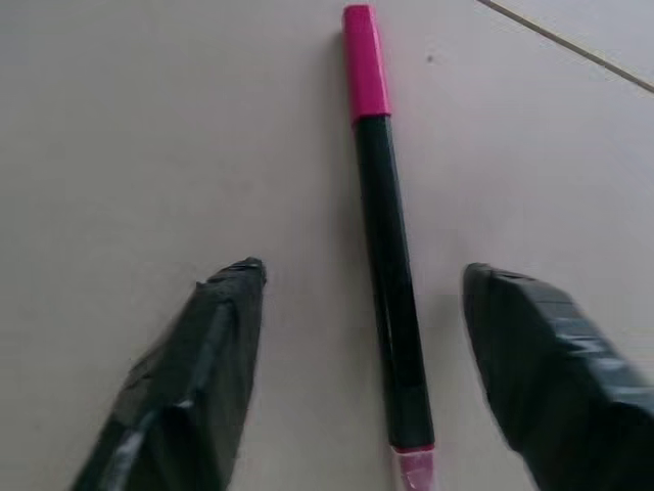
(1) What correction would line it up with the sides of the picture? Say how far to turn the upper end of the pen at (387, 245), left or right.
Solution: turn it 7° right
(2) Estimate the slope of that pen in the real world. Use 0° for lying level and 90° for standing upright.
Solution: 0°
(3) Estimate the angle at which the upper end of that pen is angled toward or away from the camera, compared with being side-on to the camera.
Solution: 12° away from the camera
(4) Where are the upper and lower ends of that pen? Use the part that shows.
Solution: (357, 4) and (417, 490)
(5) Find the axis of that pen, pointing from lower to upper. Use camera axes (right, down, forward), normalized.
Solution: [-0.10, -0.98, 0.17]
